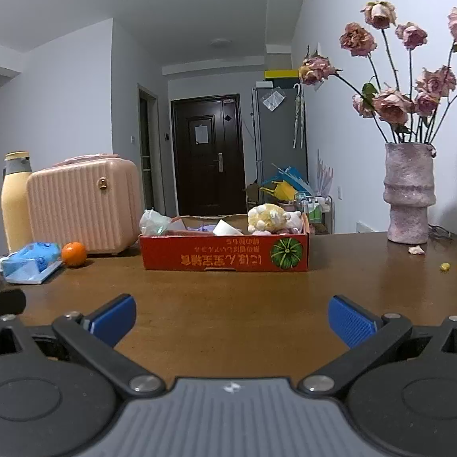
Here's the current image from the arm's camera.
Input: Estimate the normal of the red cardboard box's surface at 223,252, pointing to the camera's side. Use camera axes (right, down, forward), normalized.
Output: (-0.20, 0.28, -0.94)
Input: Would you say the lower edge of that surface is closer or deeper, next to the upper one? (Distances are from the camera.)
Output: Deeper.
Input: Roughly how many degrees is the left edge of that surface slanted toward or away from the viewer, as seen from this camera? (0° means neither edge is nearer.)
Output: Away by 14 degrees.
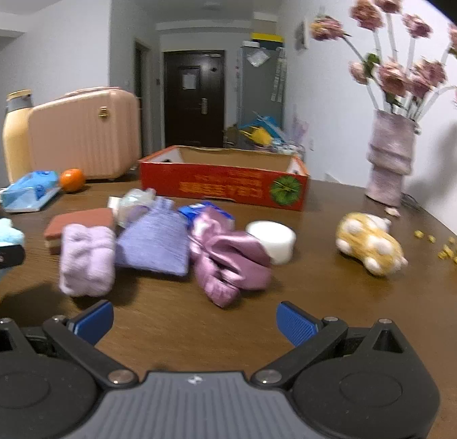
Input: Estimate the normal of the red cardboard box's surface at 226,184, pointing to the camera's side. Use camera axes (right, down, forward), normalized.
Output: (-0.14, 0.44, -0.89)
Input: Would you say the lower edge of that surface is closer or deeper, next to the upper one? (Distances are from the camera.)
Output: Deeper.
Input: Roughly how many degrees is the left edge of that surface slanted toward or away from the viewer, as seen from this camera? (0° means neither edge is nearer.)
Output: Away by 9 degrees.
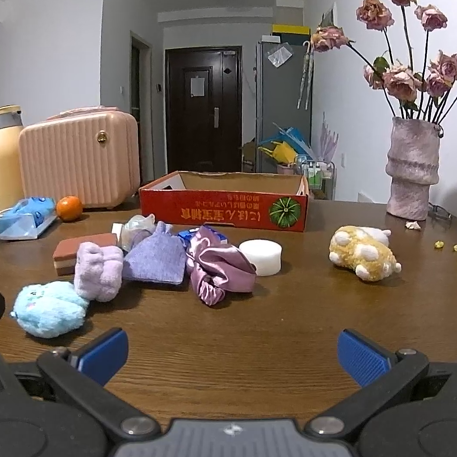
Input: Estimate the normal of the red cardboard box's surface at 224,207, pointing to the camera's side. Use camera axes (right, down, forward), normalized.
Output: (-0.19, 0.36, -0.91)
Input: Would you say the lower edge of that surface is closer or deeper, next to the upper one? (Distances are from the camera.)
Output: Deeper.
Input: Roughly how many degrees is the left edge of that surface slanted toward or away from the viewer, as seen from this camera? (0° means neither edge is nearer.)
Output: Away by 12 degrees.
